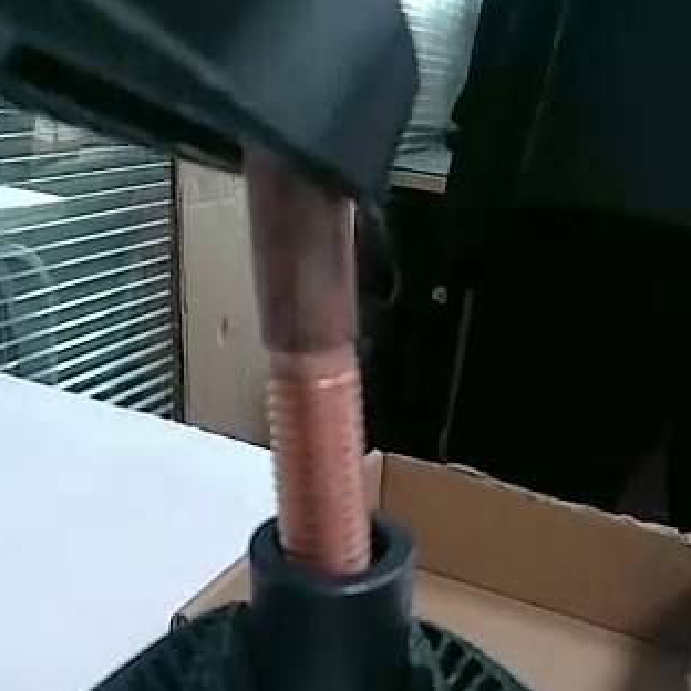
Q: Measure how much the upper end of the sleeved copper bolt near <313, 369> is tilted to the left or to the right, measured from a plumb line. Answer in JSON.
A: {"direction": "left", "degrees": 7}
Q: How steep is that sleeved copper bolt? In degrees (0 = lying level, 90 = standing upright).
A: 83°
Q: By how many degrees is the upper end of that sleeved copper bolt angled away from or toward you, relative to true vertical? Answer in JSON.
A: {"direction": "toward", "degrees": 1}
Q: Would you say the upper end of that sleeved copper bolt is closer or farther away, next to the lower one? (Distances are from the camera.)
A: closer
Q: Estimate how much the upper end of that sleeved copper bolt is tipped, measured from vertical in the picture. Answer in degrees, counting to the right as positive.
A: -4
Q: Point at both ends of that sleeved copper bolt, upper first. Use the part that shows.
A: <299, 150> and <326, 575>
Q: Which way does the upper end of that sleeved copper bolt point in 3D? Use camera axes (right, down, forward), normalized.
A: [-0.04, -0.94, -0.32]
